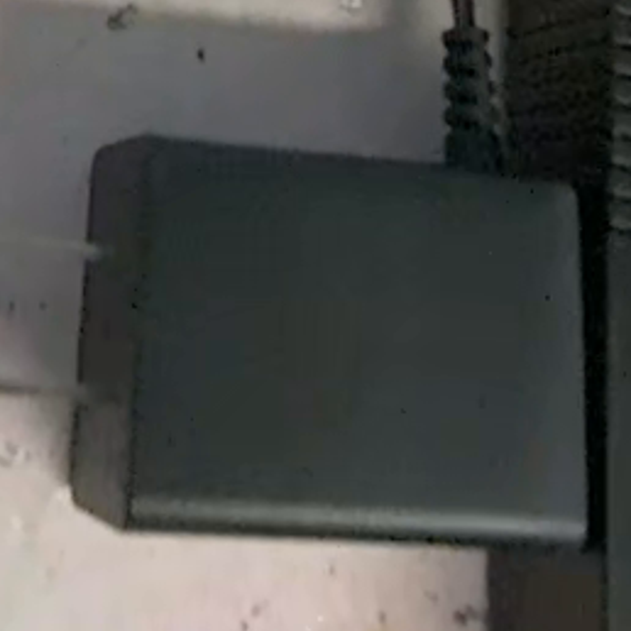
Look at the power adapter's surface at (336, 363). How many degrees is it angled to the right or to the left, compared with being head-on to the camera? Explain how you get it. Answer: Normal (right, down, forward): [0.33, 0.03, -0.94]
Result: 20° right
